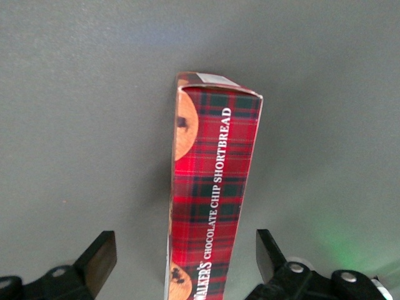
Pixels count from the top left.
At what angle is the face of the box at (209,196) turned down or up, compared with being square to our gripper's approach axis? 15 deg down
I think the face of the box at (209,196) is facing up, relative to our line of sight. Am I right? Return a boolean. False
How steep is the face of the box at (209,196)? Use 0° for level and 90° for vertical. 0 deg
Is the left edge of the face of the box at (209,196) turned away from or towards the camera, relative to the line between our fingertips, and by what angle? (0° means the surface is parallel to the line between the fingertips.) 6 deg towards
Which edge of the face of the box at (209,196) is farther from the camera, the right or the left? Right
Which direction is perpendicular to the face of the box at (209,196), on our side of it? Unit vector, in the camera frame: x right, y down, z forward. (0.11, 0.39, -0.91)
